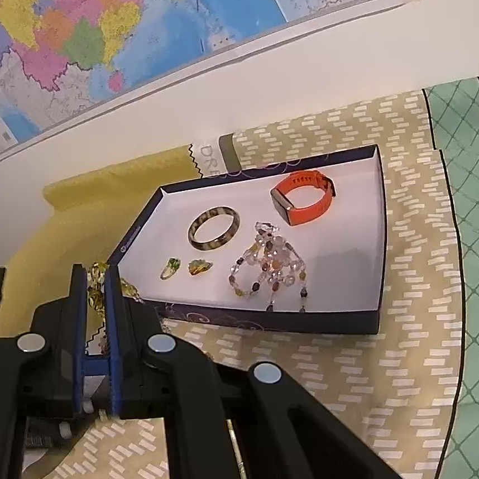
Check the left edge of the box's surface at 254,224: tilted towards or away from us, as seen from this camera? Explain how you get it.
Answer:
Normal (right, down, forward): x=-0.36, y=-0.66, z=-0.65
Result: Away
